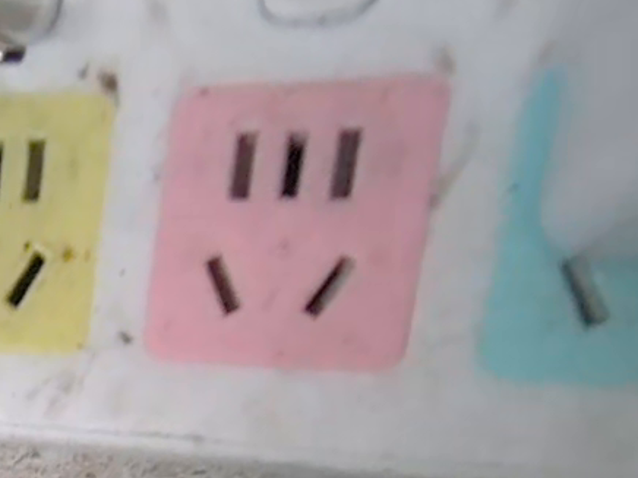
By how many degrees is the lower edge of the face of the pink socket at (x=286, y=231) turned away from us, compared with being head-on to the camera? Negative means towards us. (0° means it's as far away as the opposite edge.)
-12

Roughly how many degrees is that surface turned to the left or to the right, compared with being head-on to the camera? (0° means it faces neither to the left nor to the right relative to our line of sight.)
4° left.

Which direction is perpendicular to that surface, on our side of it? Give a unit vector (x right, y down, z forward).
(-0.04, -0.20, -0.98)

